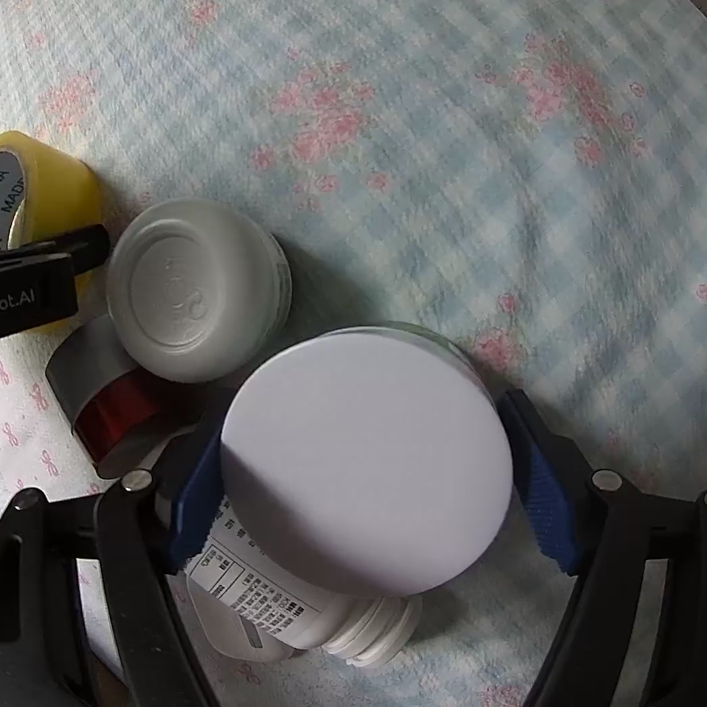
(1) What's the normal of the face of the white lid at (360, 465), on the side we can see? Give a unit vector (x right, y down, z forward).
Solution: [-0.21, 0.11, -0.97]
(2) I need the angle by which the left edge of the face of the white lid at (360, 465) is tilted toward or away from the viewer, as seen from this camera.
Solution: 12° away.
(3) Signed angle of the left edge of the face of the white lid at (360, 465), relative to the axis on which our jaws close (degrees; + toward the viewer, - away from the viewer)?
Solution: -11
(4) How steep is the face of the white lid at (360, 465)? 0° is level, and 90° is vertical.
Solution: 2°.
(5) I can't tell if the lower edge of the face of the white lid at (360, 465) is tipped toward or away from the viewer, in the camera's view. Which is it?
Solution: Away.
